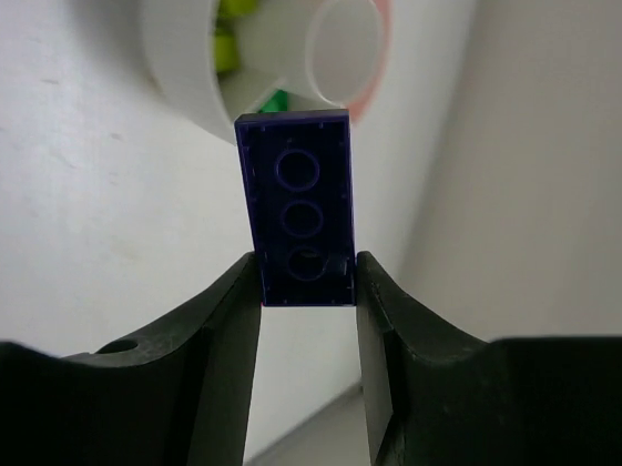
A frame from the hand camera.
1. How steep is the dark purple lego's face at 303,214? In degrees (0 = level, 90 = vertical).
50 degrees
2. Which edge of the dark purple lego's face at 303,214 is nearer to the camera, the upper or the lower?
Upper
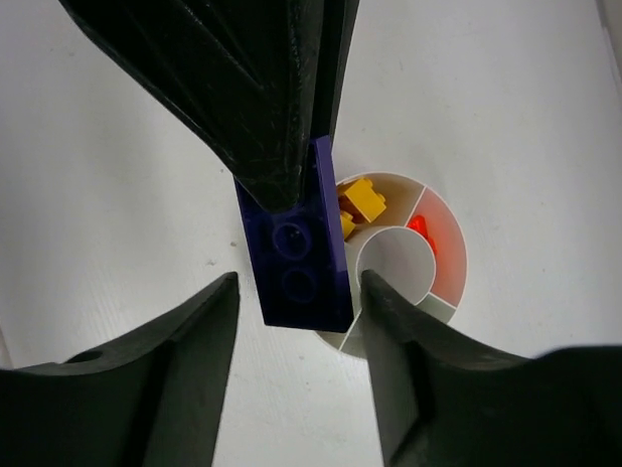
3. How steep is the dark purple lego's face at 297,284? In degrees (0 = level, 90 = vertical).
40 degrees
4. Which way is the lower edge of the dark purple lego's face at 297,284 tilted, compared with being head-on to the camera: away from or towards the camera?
Away
